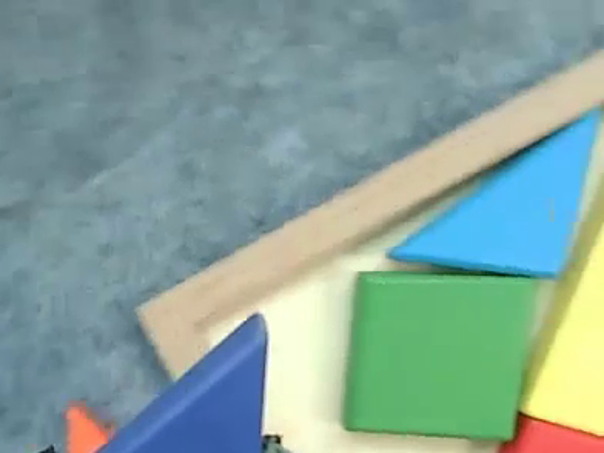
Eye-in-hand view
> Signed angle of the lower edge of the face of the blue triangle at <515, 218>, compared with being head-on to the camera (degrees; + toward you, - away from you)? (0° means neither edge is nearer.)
5
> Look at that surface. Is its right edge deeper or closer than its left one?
Deeper.
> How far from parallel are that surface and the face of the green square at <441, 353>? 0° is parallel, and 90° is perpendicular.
5°.
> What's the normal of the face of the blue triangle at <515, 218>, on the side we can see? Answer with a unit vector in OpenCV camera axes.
x=0.12, y=-0.08, z=-0.99
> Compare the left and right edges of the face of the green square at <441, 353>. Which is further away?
The right edge.
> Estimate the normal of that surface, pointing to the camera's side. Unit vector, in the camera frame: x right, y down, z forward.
x=0.11, y=0.00, z=-0.99
